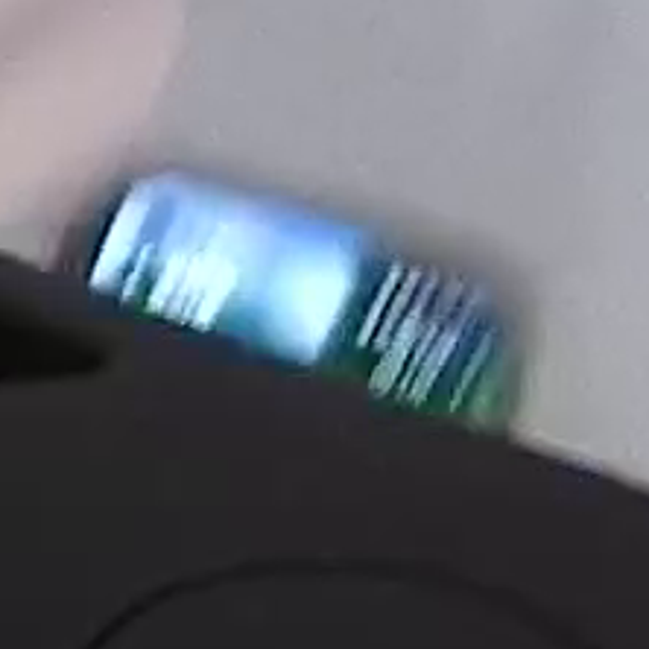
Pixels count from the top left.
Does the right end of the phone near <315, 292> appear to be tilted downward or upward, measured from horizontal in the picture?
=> down
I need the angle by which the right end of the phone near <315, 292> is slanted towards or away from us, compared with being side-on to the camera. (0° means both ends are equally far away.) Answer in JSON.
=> {"direction": "away", "degrees": 25}
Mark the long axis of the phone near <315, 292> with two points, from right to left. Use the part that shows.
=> <529, 373> and <99, 209>
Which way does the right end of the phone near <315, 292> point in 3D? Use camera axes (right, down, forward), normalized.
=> (0.84, 0.34, 0.43)
